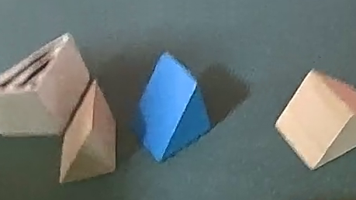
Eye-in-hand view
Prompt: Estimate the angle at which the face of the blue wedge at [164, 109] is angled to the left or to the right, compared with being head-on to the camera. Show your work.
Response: Normal (right, down, forward): [-0.76, -0.14, -0.63]
Result: 52° to the left

